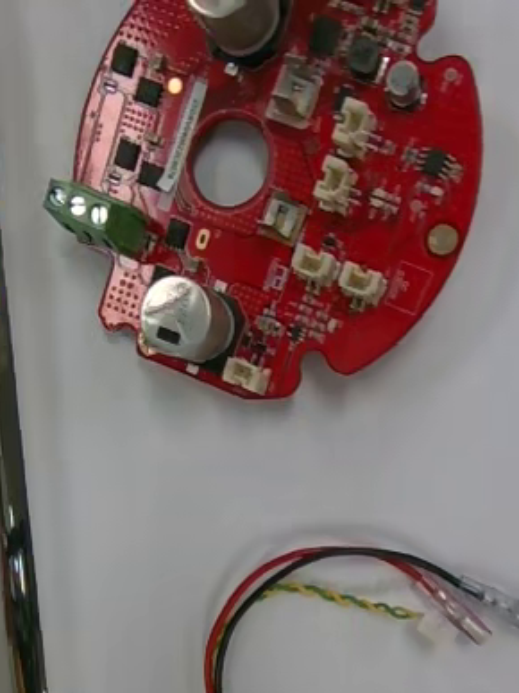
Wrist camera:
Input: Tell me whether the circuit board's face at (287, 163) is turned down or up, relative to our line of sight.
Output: up
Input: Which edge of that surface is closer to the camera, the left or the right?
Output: right
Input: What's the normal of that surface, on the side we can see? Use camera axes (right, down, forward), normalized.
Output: [-0.31, -0.12, -0.94]
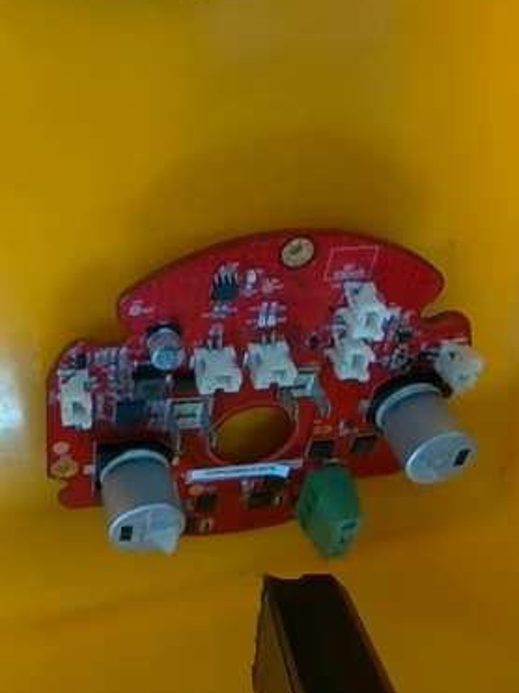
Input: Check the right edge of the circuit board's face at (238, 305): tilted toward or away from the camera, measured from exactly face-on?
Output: away
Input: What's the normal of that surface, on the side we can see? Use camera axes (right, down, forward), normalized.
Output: [0.31, 0.65, -0.69]
